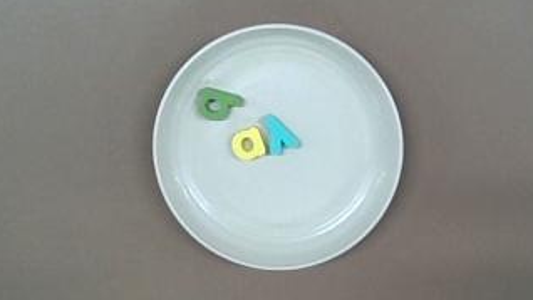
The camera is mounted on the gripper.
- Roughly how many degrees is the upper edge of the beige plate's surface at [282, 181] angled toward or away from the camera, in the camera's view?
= 12 degrees toward the camera
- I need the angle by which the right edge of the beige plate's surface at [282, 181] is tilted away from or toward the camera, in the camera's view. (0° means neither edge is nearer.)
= 1 degree toward the camera
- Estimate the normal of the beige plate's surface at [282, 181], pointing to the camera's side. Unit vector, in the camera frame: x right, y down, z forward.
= (-0.05, 0.17, -0.98)
